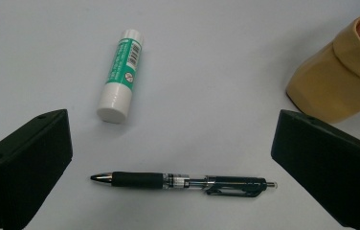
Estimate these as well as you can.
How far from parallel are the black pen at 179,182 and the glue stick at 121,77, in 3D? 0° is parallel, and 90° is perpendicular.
85 degrees.
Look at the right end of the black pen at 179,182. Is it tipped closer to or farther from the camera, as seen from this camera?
Farther.
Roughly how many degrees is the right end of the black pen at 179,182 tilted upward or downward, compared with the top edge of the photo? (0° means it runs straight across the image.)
4 degrees down.
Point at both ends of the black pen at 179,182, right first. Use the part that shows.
277,188 and 90,176
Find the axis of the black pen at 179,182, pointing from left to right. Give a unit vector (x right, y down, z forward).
[0.97, 0.11, 0.23]
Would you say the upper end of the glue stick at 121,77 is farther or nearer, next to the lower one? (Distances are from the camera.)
Farther.
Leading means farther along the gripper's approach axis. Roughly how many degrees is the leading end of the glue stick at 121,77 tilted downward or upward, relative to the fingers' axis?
44 degrees up.
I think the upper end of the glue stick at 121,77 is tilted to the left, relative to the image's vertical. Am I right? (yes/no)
No.
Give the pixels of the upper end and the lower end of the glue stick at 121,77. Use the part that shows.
134,30 and 110,122
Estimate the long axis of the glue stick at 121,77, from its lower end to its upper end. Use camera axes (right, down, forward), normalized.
[0.07, -0.87, 0.48]
